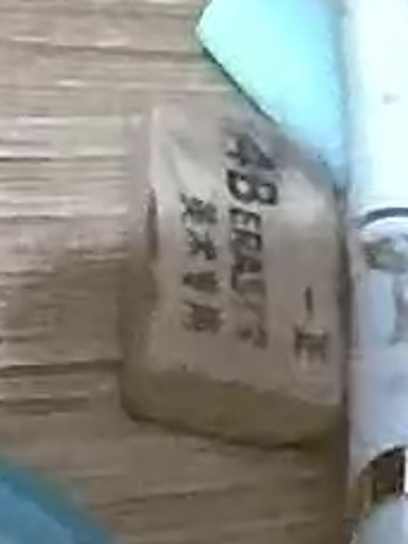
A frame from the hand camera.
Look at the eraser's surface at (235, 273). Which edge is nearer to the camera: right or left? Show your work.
Normal (right, down, forward): (0.36, -0.60, -0.71)
Result: left

